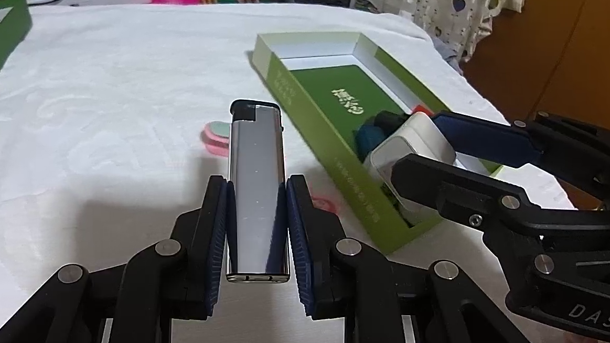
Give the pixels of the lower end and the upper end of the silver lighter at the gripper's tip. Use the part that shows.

(258,283) and (256,99)

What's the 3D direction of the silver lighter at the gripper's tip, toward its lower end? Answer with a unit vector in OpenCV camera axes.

(0.10, 0.86, -0.51)

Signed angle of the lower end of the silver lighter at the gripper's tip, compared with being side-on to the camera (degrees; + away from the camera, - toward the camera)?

-30

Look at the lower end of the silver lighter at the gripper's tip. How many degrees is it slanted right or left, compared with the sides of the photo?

Right by 1 degree.

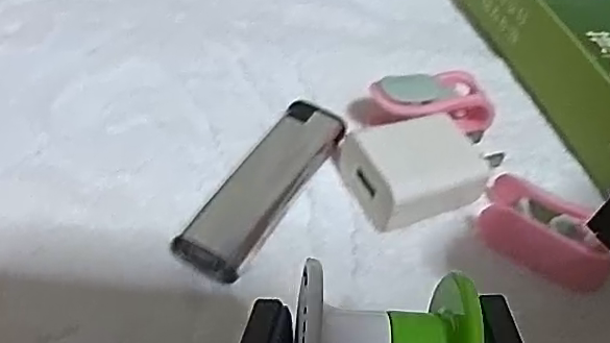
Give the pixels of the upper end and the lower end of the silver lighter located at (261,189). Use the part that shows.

(326,106) and (197,272)

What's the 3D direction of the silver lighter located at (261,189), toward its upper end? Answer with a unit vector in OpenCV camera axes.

(0.45, -0.61, 0.66)

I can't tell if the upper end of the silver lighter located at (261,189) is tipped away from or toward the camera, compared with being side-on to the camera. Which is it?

Away from the camera.

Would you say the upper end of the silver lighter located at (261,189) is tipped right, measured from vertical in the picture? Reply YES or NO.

YES

